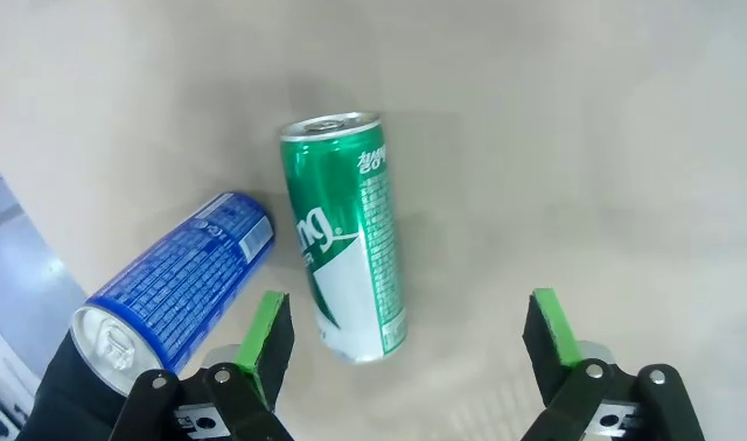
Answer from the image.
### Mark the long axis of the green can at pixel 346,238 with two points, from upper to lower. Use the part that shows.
323,116 and 371,360

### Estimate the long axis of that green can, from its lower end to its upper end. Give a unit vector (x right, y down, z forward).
x=-0.15, y=-0.91, z=-0.38

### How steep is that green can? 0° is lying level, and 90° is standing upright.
0°.

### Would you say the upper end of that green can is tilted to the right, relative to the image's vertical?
No.

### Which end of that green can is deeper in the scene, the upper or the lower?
Lower.

